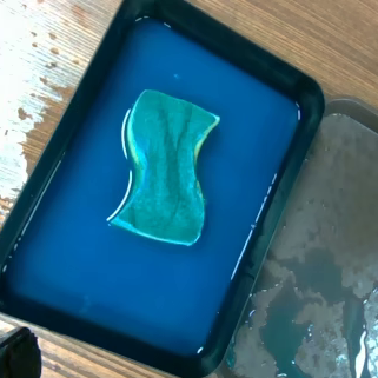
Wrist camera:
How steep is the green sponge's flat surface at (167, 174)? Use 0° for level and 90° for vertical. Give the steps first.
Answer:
Normal (right, down, forward): x=0.16, y=-0.10, z=-0.98
Up: x=0.18, y=-0.12, z=-0.98
Result: 1°
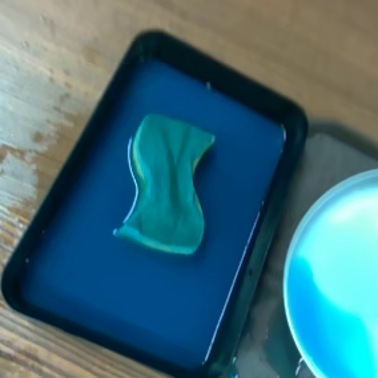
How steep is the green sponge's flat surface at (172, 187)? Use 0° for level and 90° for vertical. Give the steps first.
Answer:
Normal (right, down, forward): x=0.22, y=-0.23, z=-0.95
Up: x=0.24, y=-0.25, z=-0.94
Result: 2°
